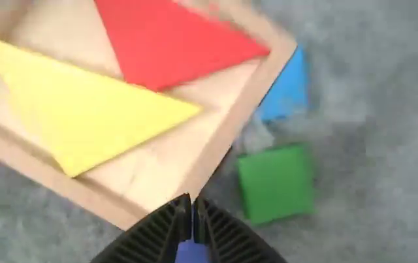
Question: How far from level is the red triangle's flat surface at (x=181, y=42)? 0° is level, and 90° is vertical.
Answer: 1 deg.

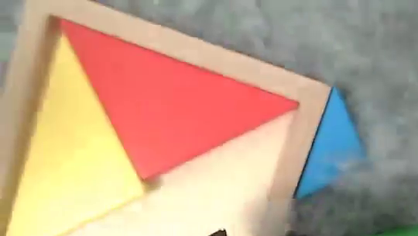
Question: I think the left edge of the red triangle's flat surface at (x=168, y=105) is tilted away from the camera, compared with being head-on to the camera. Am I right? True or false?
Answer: True.

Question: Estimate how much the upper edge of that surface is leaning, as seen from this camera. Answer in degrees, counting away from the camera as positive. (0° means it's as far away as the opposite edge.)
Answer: 6

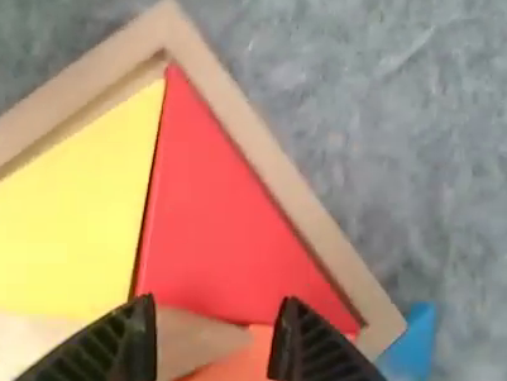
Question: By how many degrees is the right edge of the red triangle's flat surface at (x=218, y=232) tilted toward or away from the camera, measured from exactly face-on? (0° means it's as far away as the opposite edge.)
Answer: 19 deg away.

